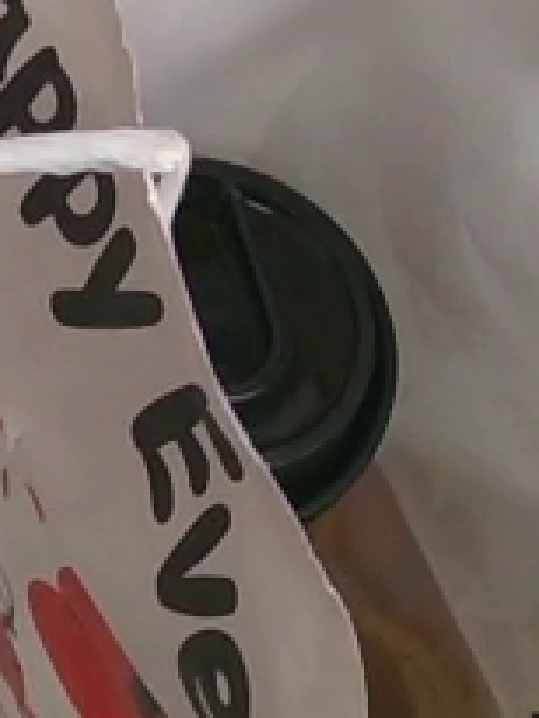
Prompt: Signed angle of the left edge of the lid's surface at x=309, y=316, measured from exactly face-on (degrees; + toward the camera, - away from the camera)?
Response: 26

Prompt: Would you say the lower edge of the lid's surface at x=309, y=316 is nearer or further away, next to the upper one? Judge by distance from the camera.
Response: nearer

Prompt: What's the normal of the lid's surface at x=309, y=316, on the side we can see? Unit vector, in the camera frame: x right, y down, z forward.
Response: [0.38, -0.38, -0.84]

